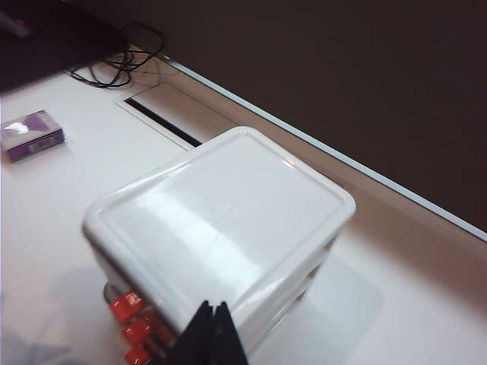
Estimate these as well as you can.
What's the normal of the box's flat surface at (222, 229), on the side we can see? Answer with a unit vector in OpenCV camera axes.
(0.11, -0.67, -0.73)
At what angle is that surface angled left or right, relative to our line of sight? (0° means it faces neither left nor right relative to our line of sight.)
Right by 5 deg
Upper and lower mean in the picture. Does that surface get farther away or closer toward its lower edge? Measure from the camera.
Closer
